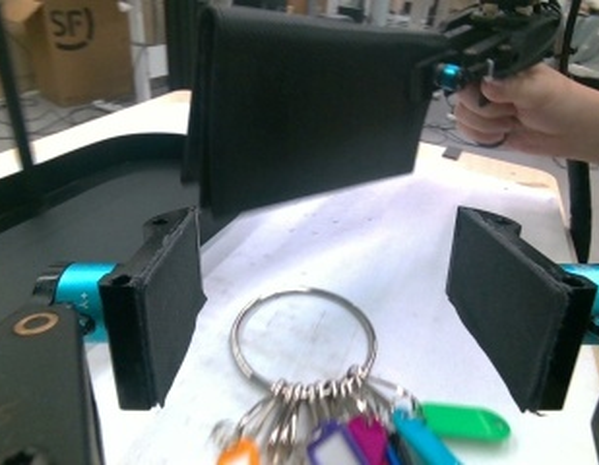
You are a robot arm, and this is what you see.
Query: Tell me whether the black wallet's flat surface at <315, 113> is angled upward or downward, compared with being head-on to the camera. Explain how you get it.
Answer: Normal (right, down, forward): x=0.63, y=0.36, z=-0.69
Result: down
